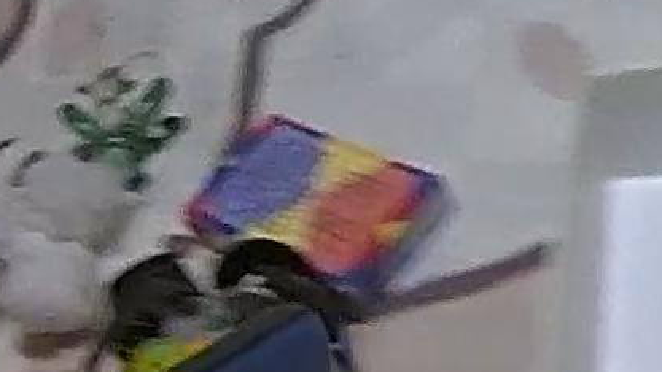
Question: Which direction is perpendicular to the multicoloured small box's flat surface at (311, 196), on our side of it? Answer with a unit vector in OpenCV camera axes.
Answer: x=-0.30, y=-0.66, z=-0.69

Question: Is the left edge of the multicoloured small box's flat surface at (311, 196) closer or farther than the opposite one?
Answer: farther

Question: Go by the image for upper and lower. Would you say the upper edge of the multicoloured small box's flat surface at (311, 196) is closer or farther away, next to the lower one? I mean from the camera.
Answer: farther away

